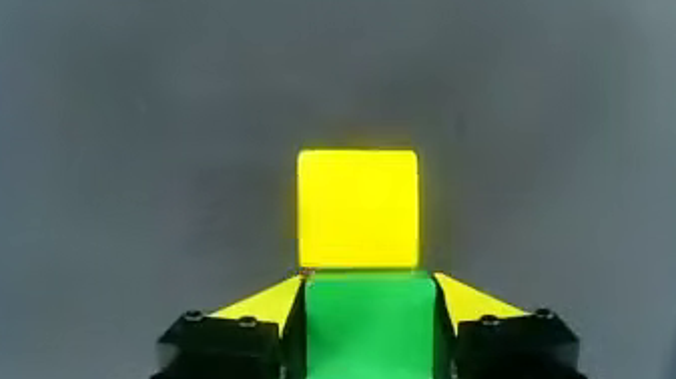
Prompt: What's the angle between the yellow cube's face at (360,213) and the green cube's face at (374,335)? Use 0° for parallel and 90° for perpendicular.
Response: 5°

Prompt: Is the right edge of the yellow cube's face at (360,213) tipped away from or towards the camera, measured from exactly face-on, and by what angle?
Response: 3° towards

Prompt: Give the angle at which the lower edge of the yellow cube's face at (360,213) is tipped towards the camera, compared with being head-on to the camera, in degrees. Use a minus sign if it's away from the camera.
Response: 0

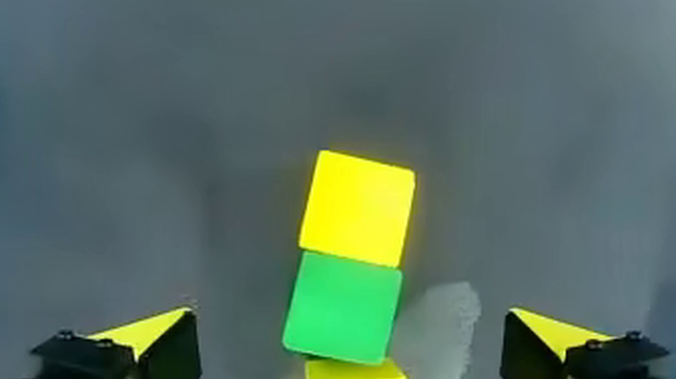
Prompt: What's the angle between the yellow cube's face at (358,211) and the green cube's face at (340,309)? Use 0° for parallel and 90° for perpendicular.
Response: 1°

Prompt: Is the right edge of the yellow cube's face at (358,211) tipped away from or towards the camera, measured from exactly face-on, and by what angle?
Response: 7° away

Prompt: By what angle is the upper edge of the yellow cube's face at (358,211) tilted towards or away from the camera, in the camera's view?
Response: 6° away

